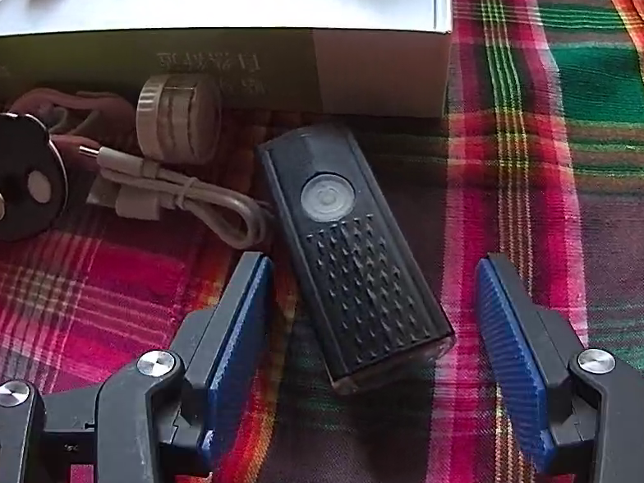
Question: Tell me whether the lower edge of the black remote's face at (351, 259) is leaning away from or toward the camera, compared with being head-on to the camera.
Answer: Toward.

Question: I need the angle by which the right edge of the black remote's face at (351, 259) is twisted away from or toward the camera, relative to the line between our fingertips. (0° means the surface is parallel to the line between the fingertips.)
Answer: 3 degrees toward.

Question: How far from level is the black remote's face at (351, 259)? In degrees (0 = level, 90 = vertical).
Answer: 1 degree.

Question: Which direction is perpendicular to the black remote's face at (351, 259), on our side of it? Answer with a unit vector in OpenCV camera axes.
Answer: (-0.13, -0.46, -0.88)

